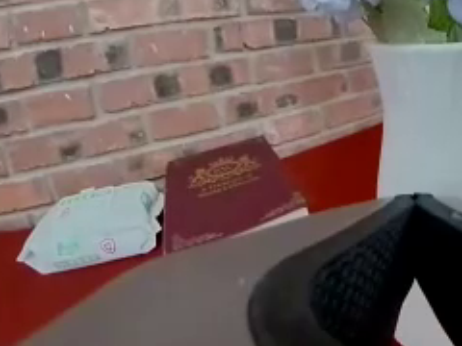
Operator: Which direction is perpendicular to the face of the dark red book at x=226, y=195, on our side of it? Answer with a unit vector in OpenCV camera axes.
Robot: (-0.27, -0.84, -0.47)
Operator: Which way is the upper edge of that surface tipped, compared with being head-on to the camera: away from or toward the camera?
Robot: Away from the camera
